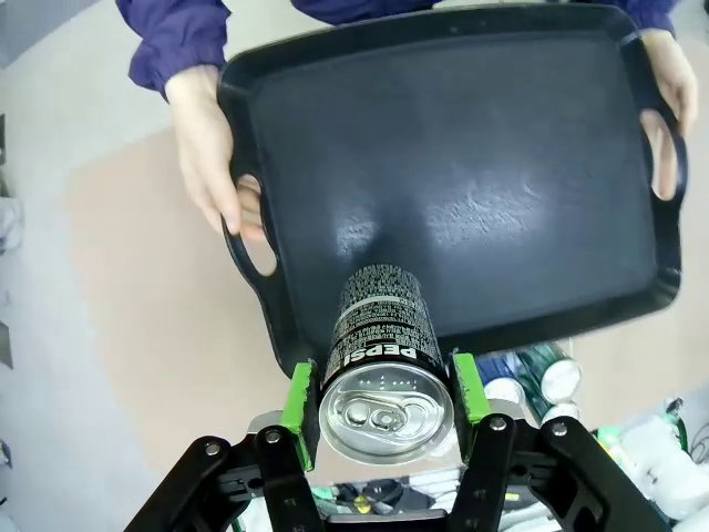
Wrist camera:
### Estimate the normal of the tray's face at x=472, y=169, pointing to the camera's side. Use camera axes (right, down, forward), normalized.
[-0.10, 0.19, -0.98]

